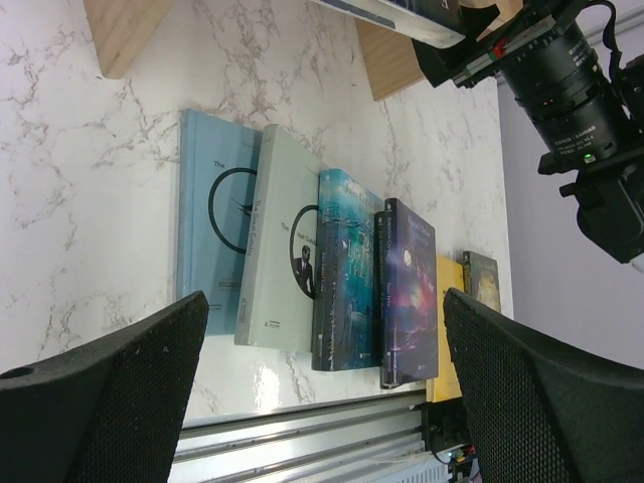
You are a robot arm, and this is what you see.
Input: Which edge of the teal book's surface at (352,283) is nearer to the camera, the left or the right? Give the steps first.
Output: Normal (right, down, forward): (0.84, -0.08, -0.53)
Result: The left edge
